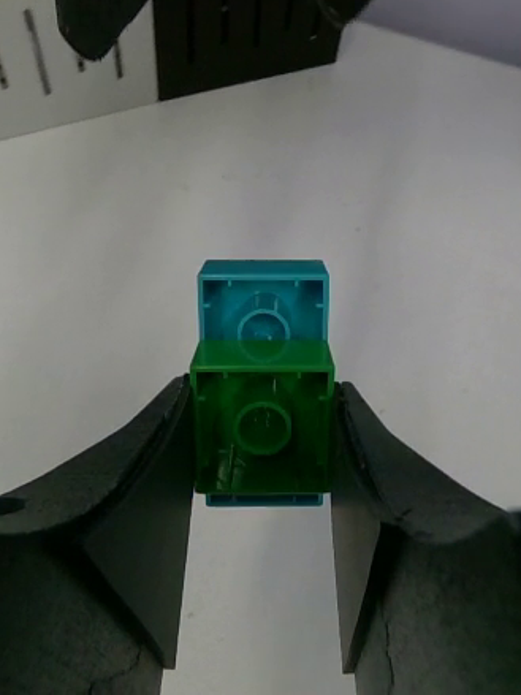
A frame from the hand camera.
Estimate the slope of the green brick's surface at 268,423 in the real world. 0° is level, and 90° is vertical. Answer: 43 deg
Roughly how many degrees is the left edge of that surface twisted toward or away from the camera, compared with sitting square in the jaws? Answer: 3 deg toward the camera
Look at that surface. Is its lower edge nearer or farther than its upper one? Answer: Farther
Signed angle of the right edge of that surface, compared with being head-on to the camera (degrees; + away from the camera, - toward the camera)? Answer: 0
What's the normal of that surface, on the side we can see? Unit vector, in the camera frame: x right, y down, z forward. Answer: (-0.01, 0.27, -0.96)
